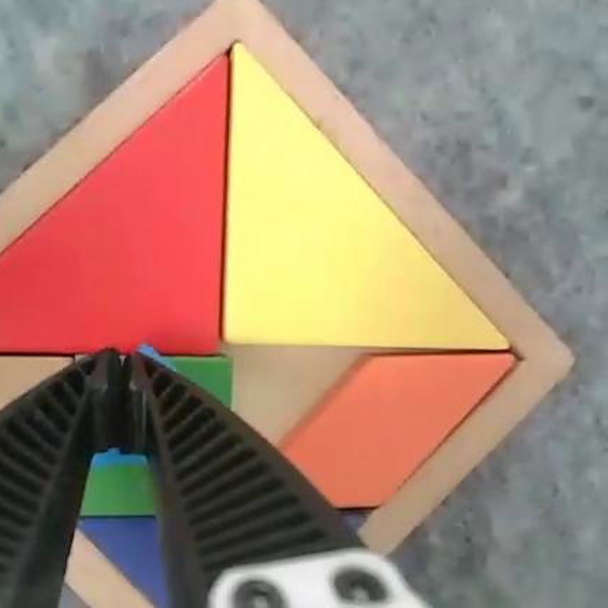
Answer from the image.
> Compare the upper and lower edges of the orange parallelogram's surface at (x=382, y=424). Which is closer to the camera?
the upper edge
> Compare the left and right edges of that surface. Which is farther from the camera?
the right edge
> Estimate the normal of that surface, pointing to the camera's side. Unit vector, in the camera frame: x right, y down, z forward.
[0.25, 0.09, -0.96]
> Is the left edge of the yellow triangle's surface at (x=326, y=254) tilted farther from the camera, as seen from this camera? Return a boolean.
false
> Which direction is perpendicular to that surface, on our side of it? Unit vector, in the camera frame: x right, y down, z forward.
[0.31, 0.07, -0.95]
